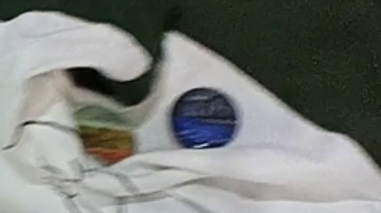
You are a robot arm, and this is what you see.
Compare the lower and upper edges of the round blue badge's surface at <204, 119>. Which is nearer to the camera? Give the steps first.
Normal (right, down, forward): [-0.06, -0.55, -0.83]
Result: the lower edge

